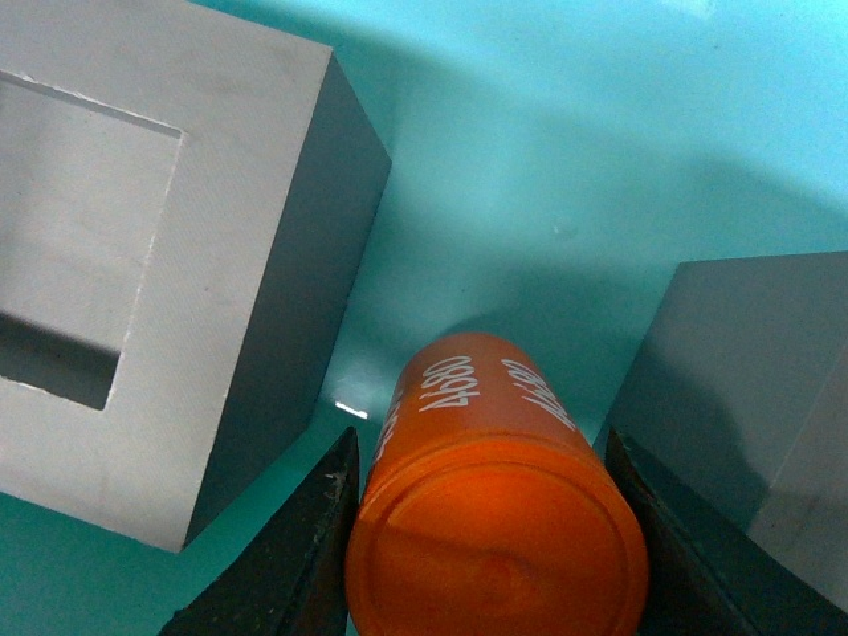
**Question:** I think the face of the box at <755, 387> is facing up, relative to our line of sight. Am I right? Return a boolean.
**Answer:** True

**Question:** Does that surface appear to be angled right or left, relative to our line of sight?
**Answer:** Left

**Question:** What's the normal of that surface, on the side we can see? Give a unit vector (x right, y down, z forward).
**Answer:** [-0.94, -0.34, -0.06]

